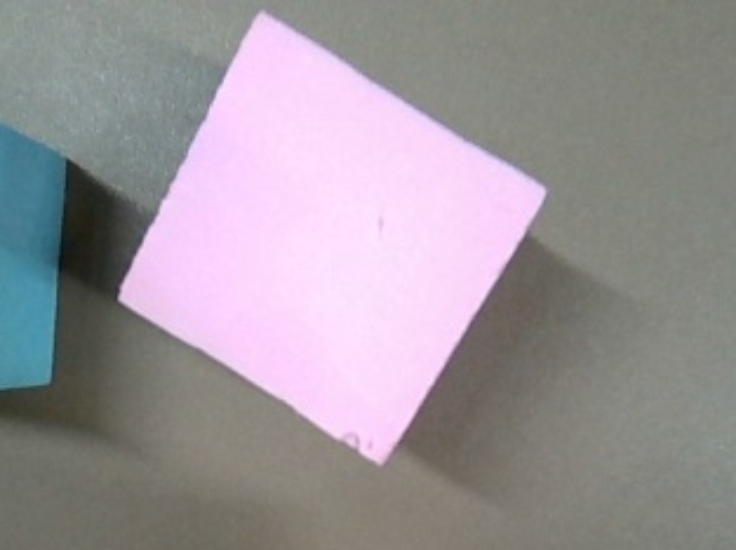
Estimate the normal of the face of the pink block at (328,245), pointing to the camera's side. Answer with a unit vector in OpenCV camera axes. (-0.06, -0.08, -0.99)
